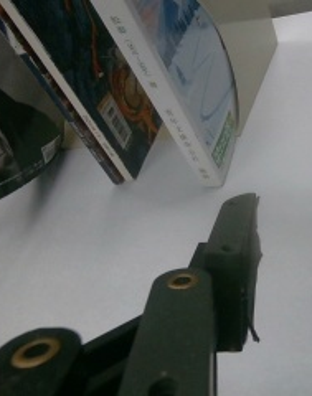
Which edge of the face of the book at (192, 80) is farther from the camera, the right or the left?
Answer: right
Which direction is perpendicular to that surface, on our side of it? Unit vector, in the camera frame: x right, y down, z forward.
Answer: [0.81, 0.04, -0.59]
